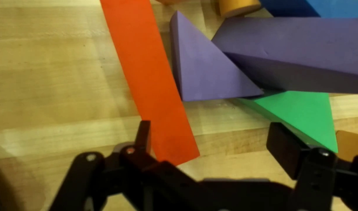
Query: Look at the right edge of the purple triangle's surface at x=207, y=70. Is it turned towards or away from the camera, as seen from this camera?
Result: Away
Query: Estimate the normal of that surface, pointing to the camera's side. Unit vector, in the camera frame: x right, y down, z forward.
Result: x=0.18, y=0.06, z=-0.98
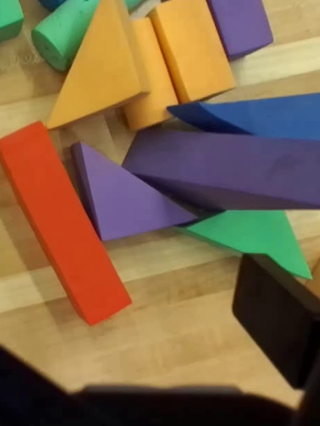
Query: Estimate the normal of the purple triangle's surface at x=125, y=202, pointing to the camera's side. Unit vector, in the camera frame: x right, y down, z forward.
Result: x=0.35, y=-0.02, z=-0.94
